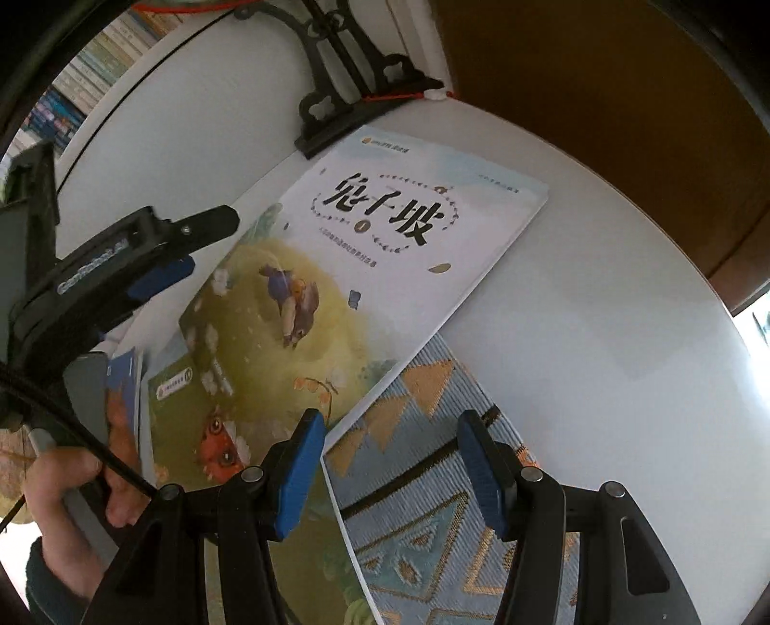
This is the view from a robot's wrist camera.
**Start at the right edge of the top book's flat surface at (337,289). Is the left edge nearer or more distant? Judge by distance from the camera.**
More distant

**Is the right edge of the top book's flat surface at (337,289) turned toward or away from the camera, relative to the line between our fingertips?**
Toward

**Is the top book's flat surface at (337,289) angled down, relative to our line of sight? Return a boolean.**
False

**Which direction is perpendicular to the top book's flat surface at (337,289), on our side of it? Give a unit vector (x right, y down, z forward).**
(-0.28, -0.39, -0.88)

